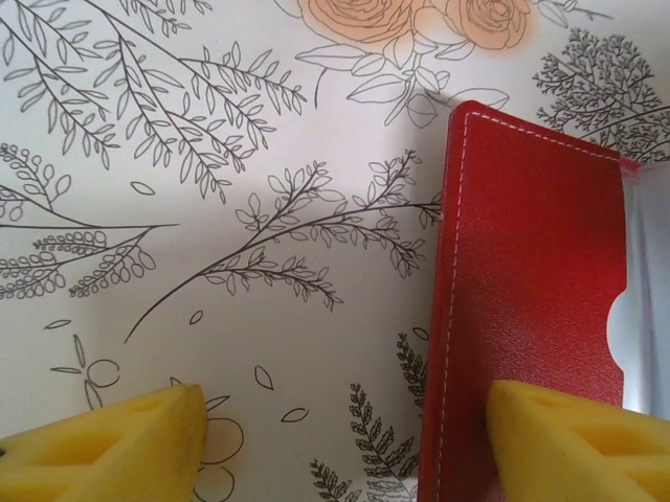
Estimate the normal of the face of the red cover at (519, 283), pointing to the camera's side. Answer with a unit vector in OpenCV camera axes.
x=0.29, y=-0.09, z=-0.95
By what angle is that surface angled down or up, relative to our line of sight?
2° up
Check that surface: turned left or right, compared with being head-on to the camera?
Right
